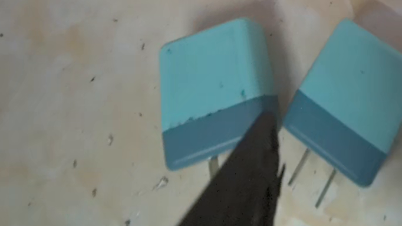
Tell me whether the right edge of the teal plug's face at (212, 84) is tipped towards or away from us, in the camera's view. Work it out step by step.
Normal (right, down, forward): [-0.45, -0.07, -0.89]
Result: Towards
